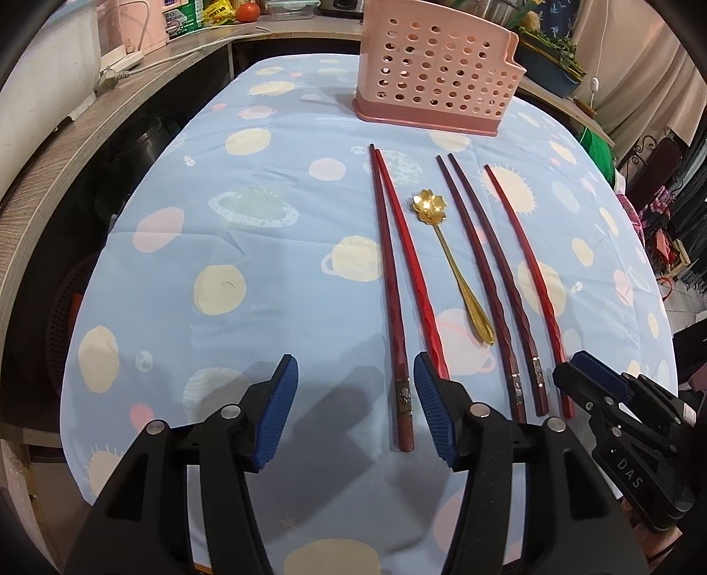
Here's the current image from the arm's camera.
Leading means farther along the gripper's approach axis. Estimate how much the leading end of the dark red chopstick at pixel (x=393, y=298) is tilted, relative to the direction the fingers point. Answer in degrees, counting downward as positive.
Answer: -48
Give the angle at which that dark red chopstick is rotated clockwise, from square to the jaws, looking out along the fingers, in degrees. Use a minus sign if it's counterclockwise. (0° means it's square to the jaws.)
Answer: -4
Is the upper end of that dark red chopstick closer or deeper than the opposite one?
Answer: Deeper
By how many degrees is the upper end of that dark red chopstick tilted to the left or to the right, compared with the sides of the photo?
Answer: Left by 7 deg
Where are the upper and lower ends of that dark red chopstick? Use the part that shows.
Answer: (x=370, y=144) and (x=406, y=452)
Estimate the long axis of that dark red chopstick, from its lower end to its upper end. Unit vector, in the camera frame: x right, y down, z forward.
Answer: [-0.05, -0.90, 0.44]
